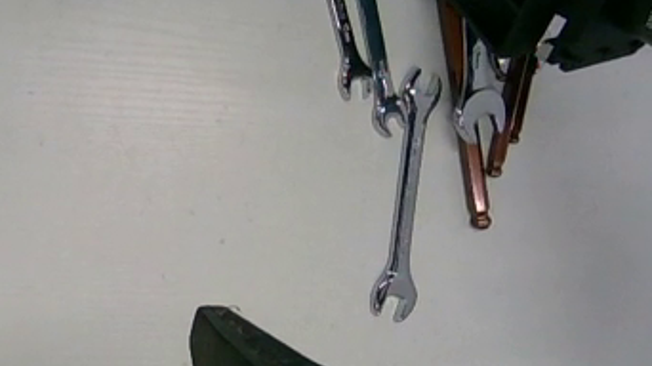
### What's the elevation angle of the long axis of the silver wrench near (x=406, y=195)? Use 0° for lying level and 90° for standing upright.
0 degrees

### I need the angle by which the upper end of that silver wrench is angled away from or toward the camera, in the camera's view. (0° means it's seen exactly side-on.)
Toward by 5 degrees

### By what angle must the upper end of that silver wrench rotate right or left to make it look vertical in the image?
Turn it left by 7 degrees

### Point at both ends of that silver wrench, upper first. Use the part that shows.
(x=422, y=67) and (x=390, y=320)

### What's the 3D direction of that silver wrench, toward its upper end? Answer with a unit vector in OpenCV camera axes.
[0.09, -0.99, -0.07]

